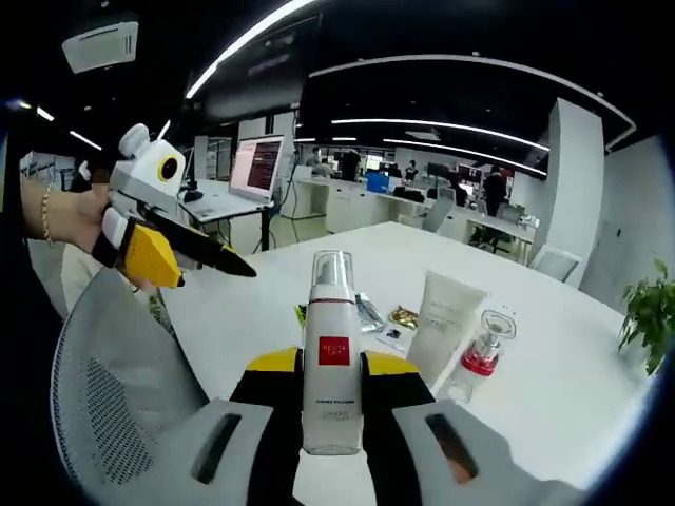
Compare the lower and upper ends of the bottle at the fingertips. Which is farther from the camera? the upper end
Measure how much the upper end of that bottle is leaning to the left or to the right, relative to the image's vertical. 0°
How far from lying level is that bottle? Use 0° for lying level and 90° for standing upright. 24°
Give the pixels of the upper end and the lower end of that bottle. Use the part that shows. (332, 251) and (332, 455)
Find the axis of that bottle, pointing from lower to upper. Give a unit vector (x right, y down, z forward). [-0.01, -0.72, 0.69]
